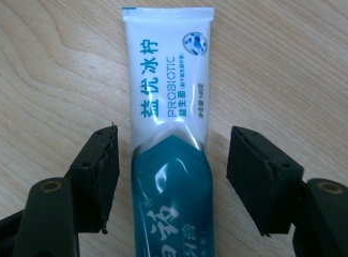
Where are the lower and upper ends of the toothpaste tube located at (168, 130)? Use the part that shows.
(172, 256) and (164, 5)
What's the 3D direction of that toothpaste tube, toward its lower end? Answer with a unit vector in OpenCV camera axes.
[0.04, 0.98, -0.21]
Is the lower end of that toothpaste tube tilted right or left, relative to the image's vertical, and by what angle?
2° right.
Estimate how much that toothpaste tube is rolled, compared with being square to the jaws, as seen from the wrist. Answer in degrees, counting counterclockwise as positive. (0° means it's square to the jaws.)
1
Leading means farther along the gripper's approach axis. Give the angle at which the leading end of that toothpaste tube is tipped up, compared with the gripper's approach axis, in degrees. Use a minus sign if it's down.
60
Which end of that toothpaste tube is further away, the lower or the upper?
Upper.
